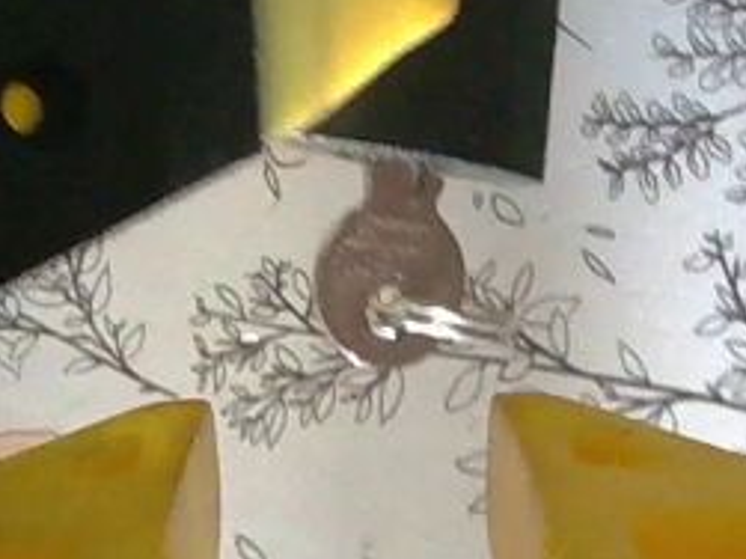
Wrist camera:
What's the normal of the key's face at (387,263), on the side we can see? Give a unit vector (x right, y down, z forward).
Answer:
x=0.04, y=0.07, z=-1.00
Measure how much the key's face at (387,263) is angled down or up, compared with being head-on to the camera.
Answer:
3 degrees down
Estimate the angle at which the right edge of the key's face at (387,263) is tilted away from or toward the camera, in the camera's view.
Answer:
3 degrees away
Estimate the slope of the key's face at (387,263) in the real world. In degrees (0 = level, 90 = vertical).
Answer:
2 degrees
